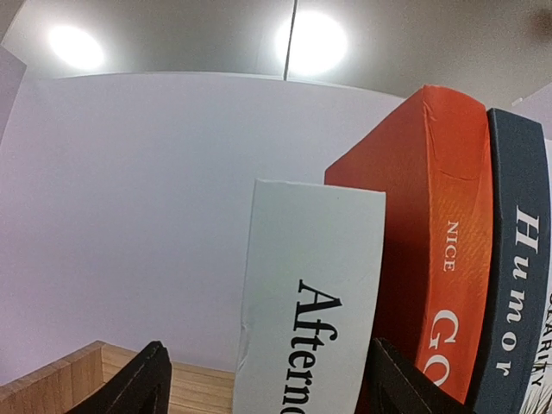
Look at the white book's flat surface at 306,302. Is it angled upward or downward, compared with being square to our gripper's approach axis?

up

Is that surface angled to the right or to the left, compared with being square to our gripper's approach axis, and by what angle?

1 degree left

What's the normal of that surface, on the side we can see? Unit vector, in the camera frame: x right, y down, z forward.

(0.02, -0.09, -1.00)

